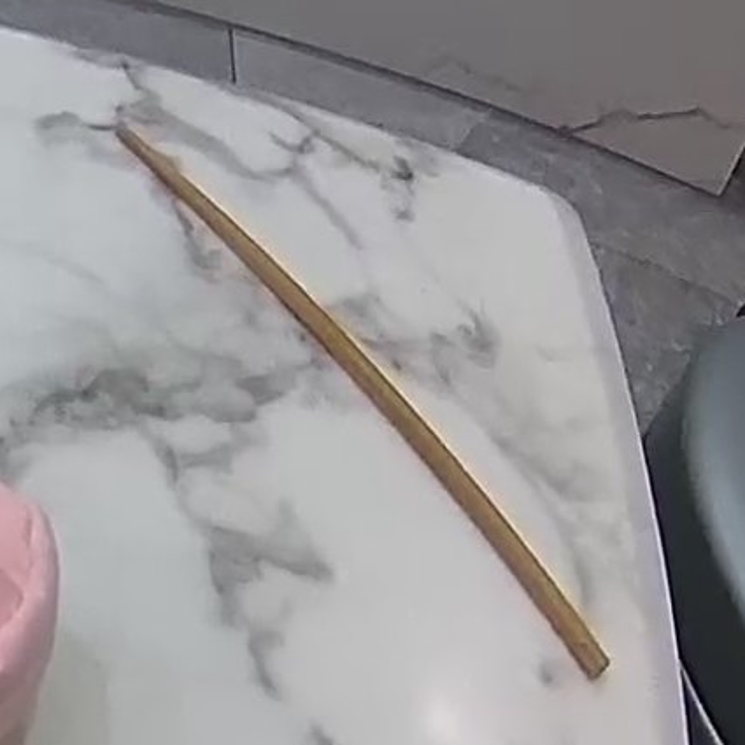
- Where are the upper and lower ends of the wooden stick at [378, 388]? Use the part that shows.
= [121, 127] and [605, 672]
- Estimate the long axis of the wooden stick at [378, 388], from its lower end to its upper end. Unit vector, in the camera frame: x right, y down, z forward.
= [-0.65, -0.67, 0.37]
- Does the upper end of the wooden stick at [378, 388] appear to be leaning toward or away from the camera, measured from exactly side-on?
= away
